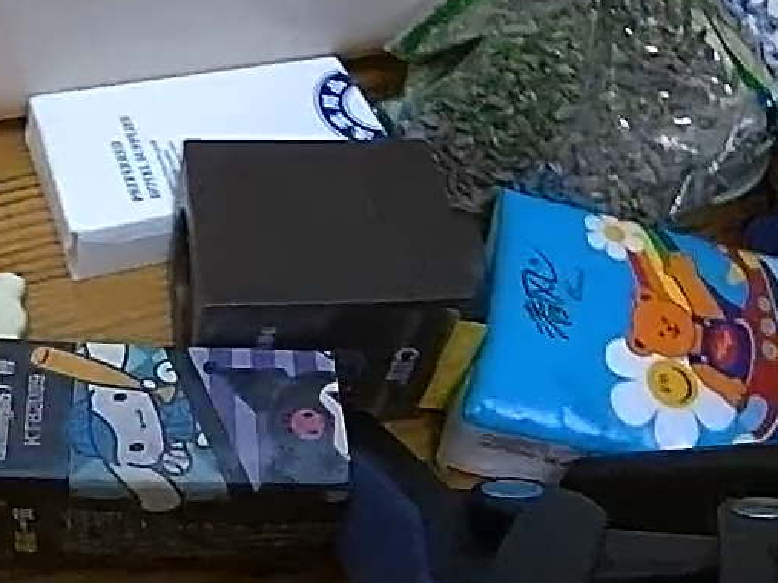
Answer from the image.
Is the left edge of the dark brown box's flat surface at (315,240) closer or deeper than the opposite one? Closer.
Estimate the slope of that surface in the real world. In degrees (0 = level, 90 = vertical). 1°.
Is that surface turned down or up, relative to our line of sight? Up.
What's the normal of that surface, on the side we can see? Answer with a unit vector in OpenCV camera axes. (0.20, -0.61, -0.76)
